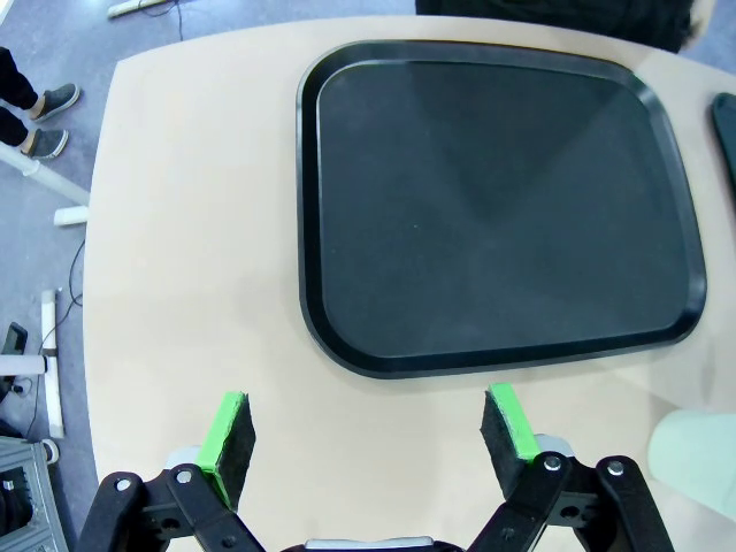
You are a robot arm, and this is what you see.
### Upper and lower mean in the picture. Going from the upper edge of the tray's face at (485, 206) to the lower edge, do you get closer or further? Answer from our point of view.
Closer.

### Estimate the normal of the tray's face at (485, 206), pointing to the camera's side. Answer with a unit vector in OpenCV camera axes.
(0.02, -0.17, -0.99)

